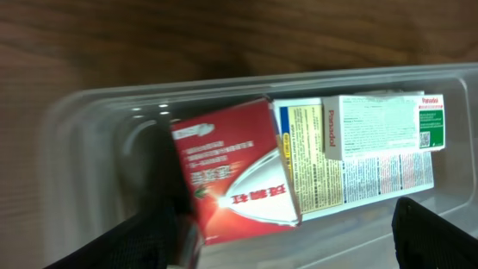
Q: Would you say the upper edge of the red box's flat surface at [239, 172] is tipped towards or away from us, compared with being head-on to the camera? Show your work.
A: Normal (right, down, forward): x=-0.03, y=0.10, z=-0.99
Result: Towards.
